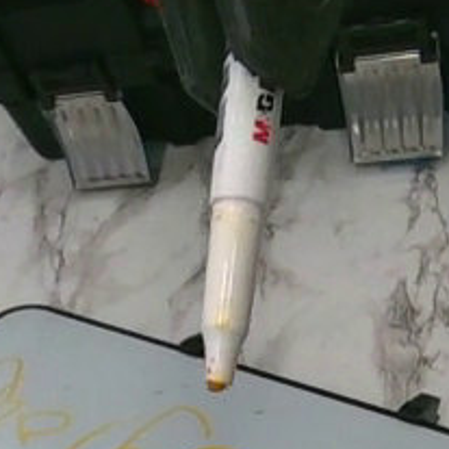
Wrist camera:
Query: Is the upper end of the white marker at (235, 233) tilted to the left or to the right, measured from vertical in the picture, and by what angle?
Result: 7 degrees to the right
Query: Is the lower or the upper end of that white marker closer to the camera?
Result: the lower end
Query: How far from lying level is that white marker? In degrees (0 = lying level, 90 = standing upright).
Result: 25 degrees
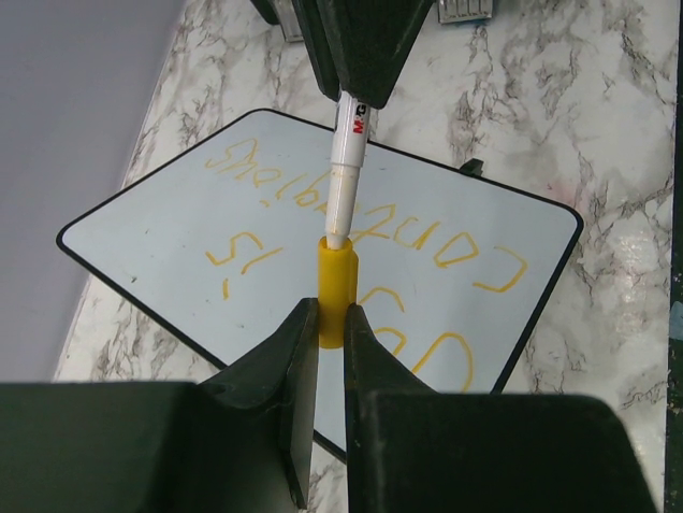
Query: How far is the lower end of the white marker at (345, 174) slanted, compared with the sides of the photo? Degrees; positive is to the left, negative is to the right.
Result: 8
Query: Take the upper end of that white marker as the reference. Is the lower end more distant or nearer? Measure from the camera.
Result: more distant
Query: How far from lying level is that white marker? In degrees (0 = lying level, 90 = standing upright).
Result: 36 degrees
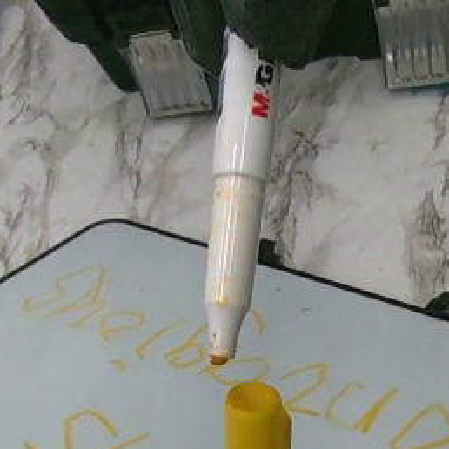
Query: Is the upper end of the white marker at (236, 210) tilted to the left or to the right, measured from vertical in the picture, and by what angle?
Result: 6 degrees to the right
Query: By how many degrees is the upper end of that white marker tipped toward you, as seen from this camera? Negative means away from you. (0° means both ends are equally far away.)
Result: -7
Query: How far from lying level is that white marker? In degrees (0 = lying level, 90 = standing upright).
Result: 27 degrees
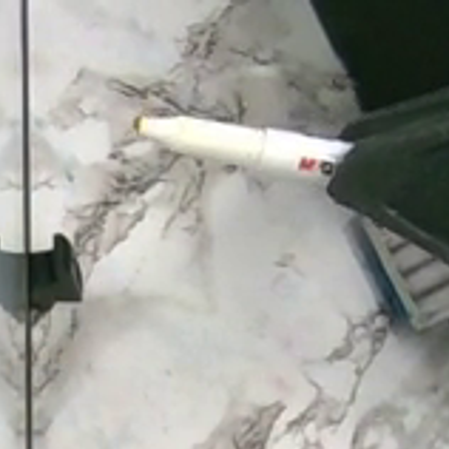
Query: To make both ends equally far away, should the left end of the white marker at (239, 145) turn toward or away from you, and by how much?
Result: turn it 2 degrees away from me
